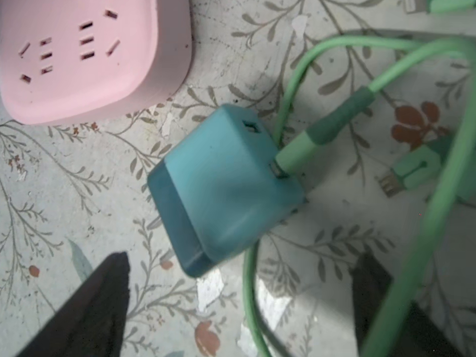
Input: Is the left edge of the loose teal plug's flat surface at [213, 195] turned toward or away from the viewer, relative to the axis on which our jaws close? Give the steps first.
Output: Normal (right, down, forward): [-0.44, 0.04, -0.90]
Line between the fingertips: [1.00, 0.00, 0.00]
Result: away
